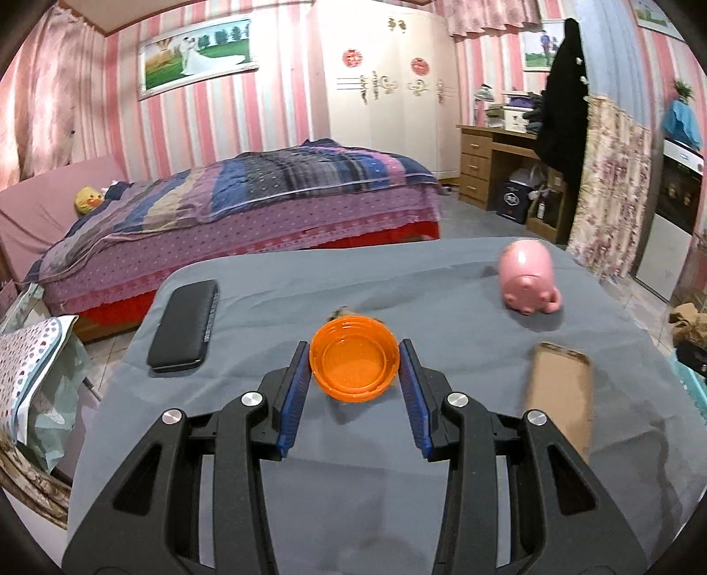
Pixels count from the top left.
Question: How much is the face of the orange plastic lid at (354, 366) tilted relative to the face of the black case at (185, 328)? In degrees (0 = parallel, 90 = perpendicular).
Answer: 21°

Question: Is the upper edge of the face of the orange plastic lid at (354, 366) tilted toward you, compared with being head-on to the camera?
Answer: No

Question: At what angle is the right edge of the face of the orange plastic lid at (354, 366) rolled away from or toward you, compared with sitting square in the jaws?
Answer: Toward me by 2°

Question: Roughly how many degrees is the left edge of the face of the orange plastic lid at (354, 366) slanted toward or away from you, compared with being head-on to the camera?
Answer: Away from me by 1°

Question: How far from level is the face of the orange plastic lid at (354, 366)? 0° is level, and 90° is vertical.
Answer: 23°

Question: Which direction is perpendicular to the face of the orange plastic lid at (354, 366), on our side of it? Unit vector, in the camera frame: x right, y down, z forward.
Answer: (-0.02, -0.53, -0.85)

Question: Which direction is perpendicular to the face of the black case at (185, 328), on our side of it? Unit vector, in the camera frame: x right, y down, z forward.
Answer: (-0.05, -0.79, -0.61)

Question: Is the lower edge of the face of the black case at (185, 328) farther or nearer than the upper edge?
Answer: Nearer

